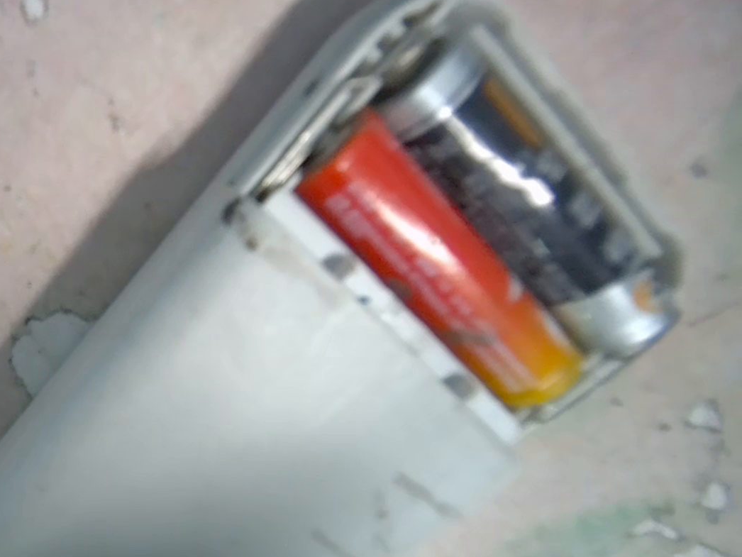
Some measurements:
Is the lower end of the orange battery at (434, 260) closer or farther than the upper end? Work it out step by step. Ends: lower (557, 398); upper (329, 144)
Axis, upper to lower (right, down, forward): [0.57, 0.67, 0.47]
Result: farther
